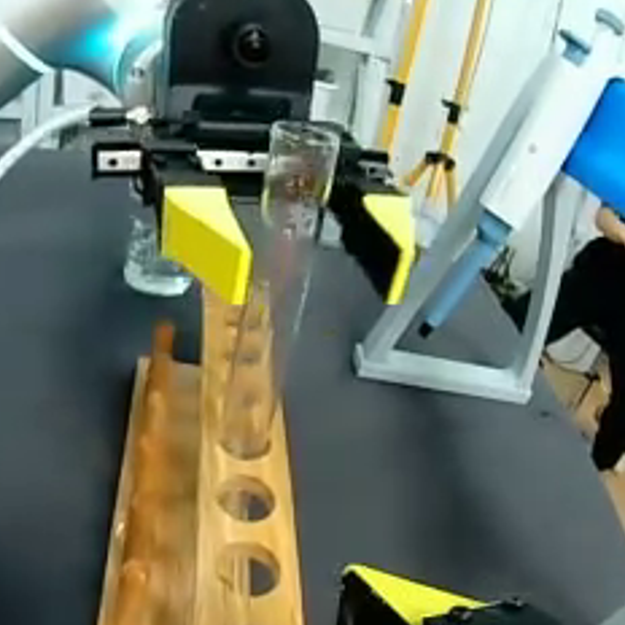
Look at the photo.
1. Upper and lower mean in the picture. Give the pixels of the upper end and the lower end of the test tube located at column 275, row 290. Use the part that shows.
column 308, row 123 and column 234, row 457
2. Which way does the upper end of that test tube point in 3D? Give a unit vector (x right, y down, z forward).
(0.24, -0.87, -0.42)
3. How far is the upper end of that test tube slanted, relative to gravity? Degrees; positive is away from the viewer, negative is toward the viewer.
4
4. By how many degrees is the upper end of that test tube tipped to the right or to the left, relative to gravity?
Left by 1°.
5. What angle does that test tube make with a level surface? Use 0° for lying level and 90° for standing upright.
86°.
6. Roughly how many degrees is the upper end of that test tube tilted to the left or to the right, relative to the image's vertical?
Right by 13°.
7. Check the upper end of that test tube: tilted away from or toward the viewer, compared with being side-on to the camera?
Toward.
